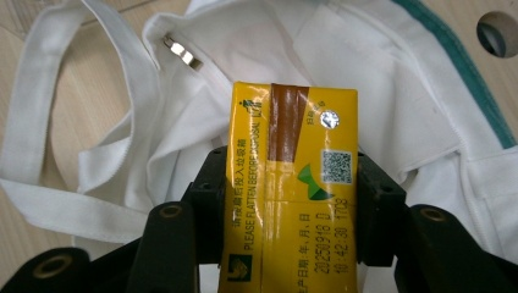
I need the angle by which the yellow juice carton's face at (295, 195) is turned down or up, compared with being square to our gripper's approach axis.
Up by 31°.
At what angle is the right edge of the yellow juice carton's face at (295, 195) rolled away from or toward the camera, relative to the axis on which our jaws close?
Toward by 3°.
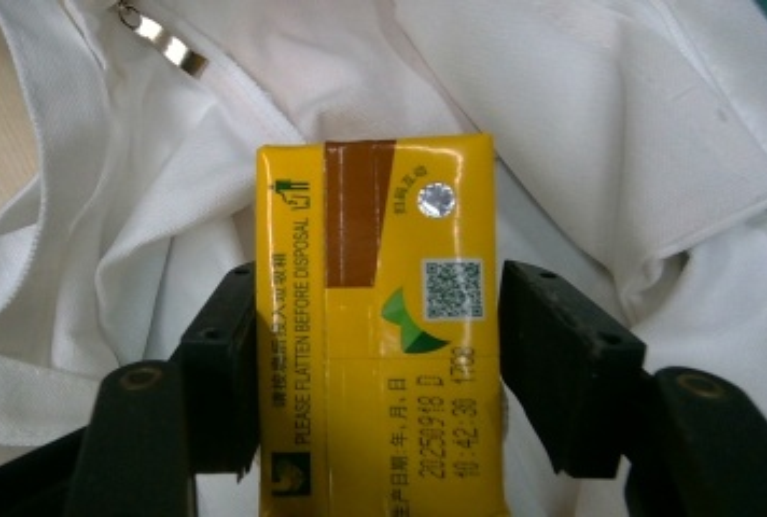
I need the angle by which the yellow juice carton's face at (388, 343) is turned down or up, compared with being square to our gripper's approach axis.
Up by 21°.
